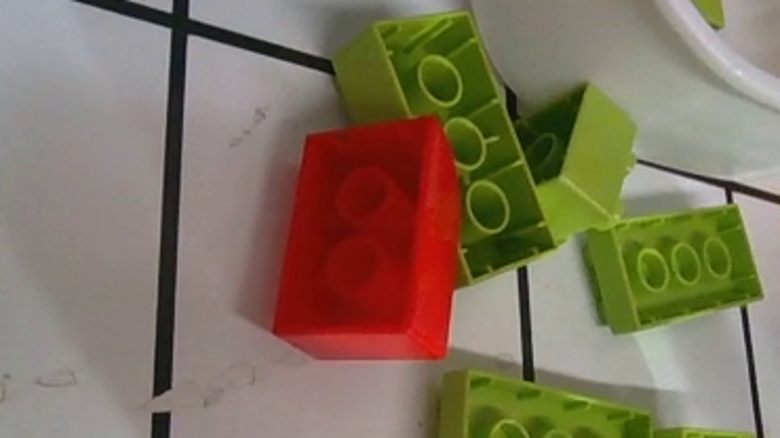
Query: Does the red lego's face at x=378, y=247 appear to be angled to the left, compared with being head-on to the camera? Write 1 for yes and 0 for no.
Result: 1
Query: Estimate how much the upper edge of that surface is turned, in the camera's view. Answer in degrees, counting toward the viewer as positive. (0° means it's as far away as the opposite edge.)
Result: -21
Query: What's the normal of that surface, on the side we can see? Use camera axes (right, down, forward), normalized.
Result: x=-0.42, y=-0.35, z=-0.84
